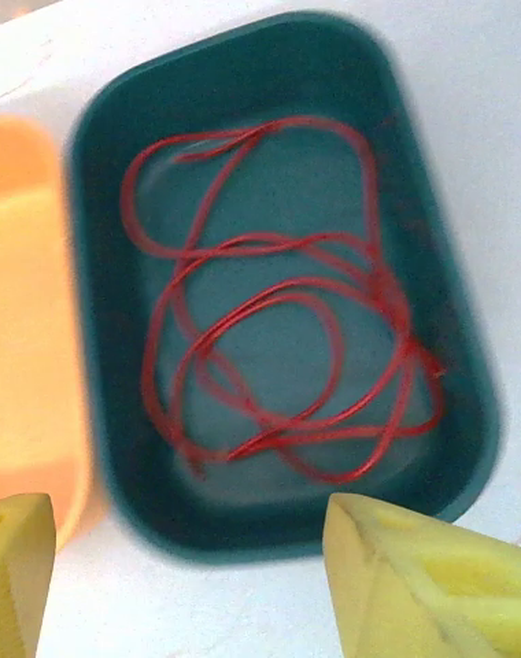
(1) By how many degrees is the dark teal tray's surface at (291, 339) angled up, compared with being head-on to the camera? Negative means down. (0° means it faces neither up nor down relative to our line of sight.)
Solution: 12
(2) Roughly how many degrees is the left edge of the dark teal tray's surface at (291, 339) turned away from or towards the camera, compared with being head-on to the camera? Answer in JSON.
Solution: {"direction": "away", "degrees": 6}
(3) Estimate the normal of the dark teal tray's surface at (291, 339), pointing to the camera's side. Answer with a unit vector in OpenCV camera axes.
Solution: x=-0.16, y=-0.23, z=-0.96
